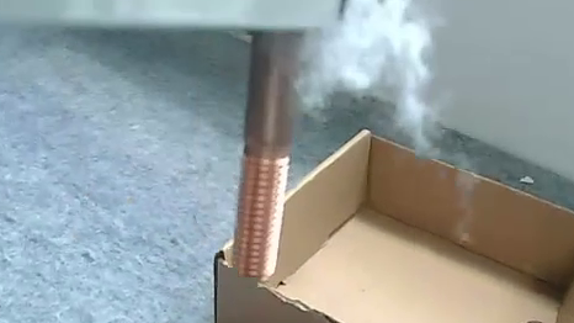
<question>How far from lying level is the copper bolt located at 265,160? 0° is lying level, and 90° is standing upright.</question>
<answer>80°</answer>
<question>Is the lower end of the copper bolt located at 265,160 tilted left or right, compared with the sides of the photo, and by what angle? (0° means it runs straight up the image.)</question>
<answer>6° left</answer>
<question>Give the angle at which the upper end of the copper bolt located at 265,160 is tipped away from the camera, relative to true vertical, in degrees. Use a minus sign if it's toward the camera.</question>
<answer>10</answer>
